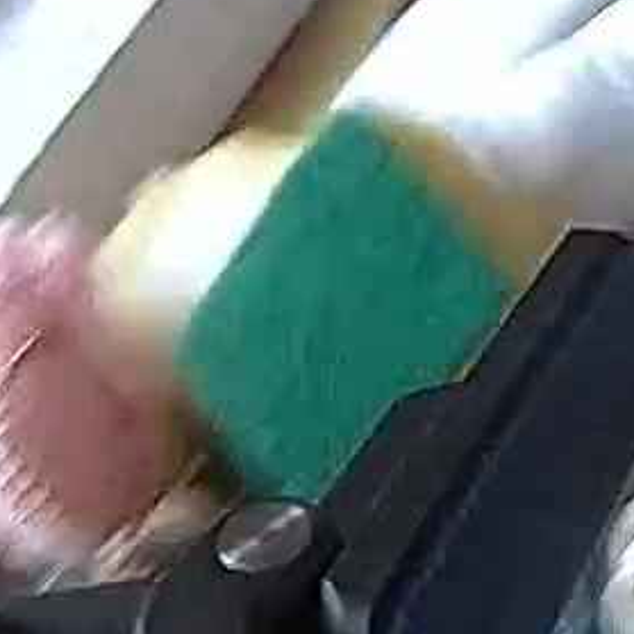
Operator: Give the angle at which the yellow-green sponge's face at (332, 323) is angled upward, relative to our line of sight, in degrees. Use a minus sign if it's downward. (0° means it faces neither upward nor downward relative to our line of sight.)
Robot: -2
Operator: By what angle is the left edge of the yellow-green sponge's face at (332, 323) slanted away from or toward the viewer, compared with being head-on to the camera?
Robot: away by 32 degrees
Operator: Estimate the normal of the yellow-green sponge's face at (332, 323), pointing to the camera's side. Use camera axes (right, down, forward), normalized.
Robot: (-0.54, 0.03, -0.84)
